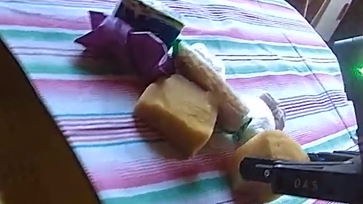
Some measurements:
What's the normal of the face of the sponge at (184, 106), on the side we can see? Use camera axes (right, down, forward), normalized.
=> [0.37, -0.66, -0.66]
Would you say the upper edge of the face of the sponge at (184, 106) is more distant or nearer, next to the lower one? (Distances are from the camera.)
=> more distant
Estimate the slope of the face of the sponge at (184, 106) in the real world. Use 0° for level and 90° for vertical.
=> 10 deg
